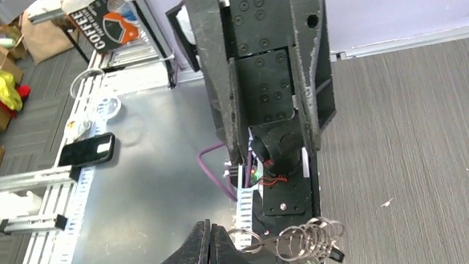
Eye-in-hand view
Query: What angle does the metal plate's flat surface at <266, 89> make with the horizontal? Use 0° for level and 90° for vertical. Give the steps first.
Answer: Normal (right, down, forward): [-0.10, 0.28, -0.96]
Up: [-0.25, -0.58, -0.78]
Result: 53 degrees
